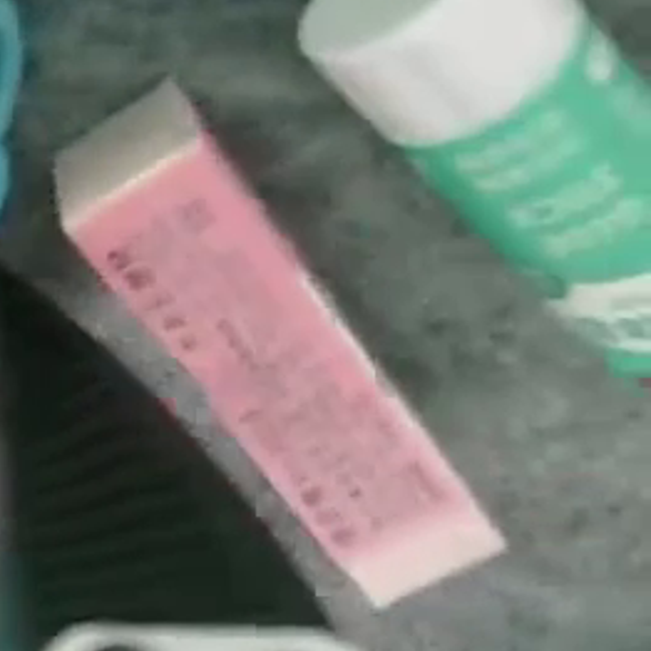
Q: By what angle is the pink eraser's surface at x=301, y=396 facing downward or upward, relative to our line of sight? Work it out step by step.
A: Normal (right, down, forward): [0.18, 0.56, -0.81]
Result: down by 38 degrees
